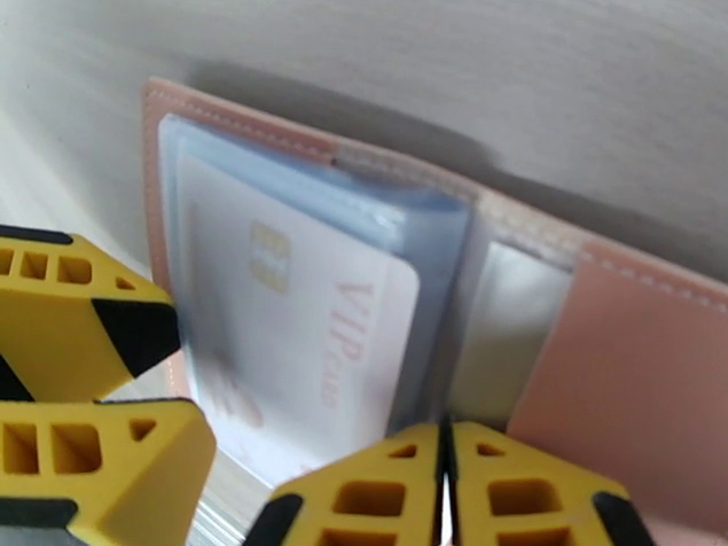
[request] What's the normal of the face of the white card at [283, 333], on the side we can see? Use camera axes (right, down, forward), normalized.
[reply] x=-0.55, y=0.37, z=-0.75
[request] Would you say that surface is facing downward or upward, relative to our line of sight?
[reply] Downward
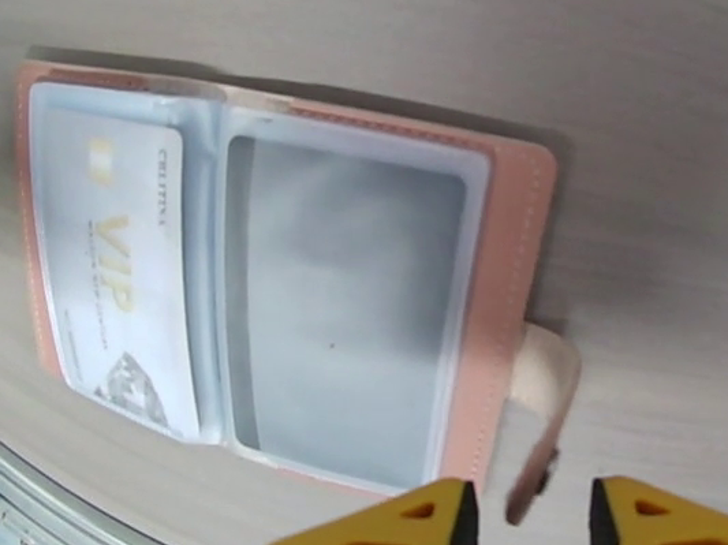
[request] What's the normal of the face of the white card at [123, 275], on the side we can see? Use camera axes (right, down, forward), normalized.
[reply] x=-0.31, y=0.36, z=-0.88
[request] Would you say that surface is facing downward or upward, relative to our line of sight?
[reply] Downward
